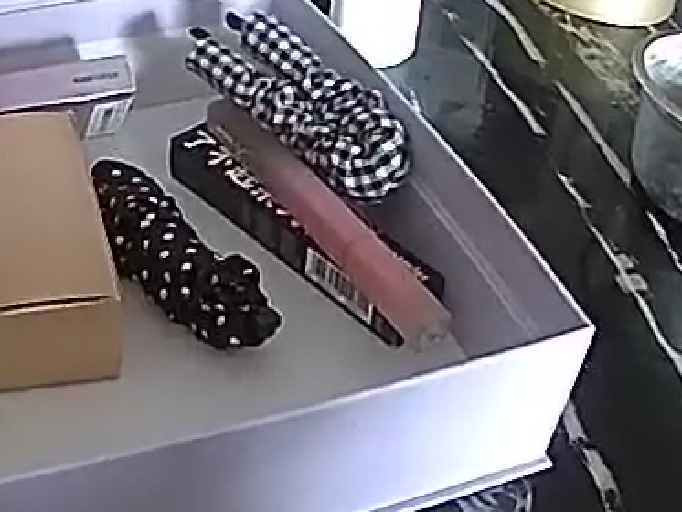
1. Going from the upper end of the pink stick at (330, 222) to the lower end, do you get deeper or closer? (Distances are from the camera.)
Closer.
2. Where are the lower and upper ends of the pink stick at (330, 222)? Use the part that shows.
(445, 344) and (212, 103)
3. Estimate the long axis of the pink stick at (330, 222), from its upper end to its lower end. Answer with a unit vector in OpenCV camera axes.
x=0.56, y=0.59, z=-0.57
